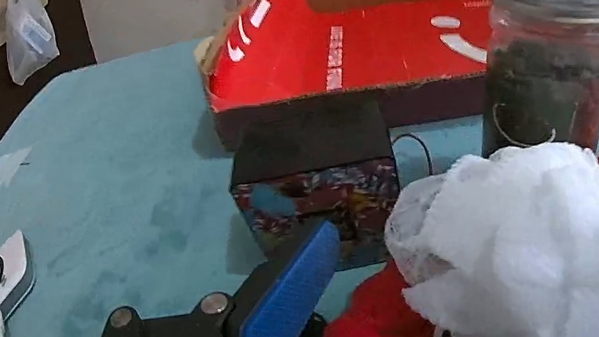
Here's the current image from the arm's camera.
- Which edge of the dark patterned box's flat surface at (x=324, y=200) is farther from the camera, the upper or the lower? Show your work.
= Normal (right, down, forward): (-0.01, 0.66, -0.75)
Result: lower
